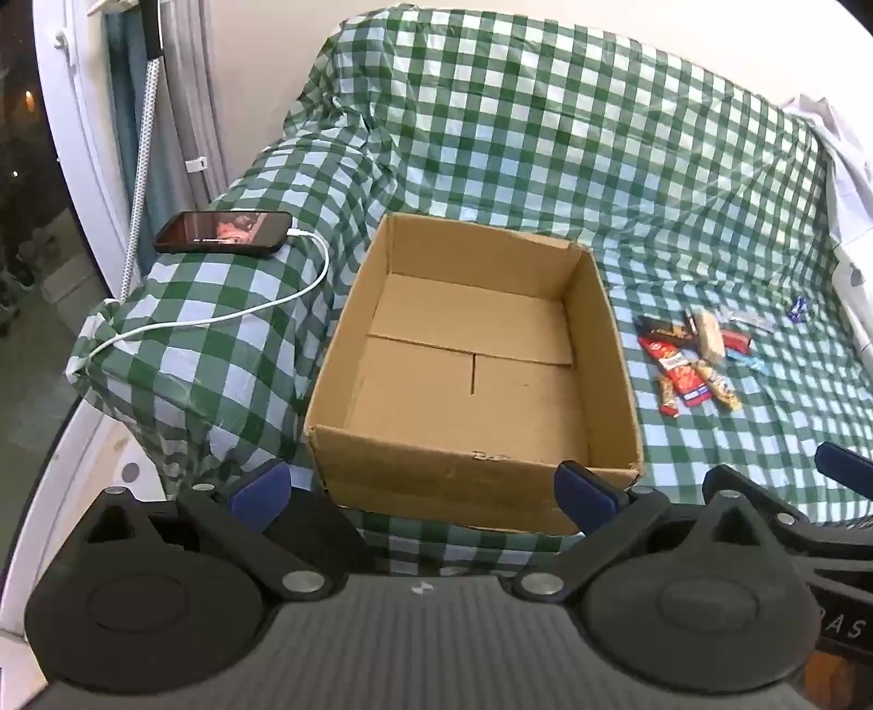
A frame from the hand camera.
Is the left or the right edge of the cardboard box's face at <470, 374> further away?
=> The right edge.
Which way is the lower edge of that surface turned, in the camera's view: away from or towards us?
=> Towards us.
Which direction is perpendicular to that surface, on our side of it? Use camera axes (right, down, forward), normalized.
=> x=0.10, y=-0.66, z=-0.74
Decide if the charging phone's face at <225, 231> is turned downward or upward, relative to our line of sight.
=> Upward.
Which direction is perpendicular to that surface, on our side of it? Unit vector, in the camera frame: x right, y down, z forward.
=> x=0.18, y=-0.65, z=-0.73
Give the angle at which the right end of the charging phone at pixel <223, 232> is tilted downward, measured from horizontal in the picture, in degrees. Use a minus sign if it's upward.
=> 2
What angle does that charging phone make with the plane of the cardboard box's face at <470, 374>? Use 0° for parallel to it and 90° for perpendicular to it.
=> 5 degrees.
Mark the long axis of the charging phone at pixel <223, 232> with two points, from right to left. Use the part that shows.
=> <291, 235> and <155, 231>
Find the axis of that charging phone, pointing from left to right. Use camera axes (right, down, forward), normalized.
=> x=0.98, y=0.10, z=0.15
